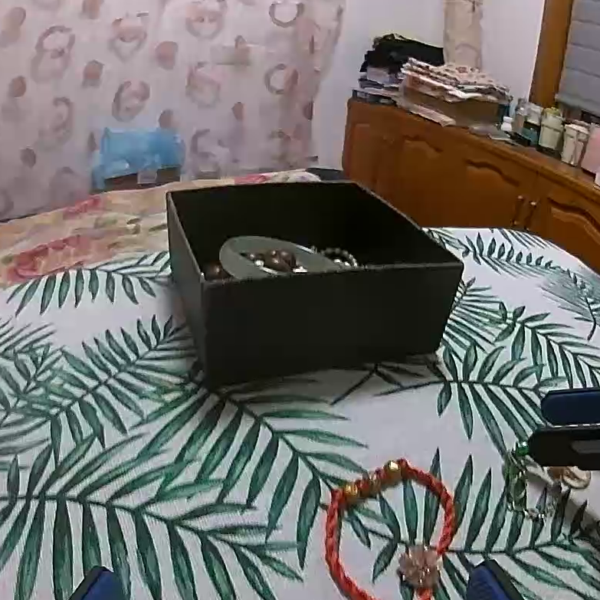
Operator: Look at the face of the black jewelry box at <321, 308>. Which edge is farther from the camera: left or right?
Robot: Right
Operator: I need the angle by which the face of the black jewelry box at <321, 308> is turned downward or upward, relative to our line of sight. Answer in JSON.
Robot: {"direction": "down", "degrees": 35}
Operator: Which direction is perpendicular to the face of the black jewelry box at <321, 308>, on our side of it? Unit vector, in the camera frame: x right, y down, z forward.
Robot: [0.34, 0.52, -0.78]
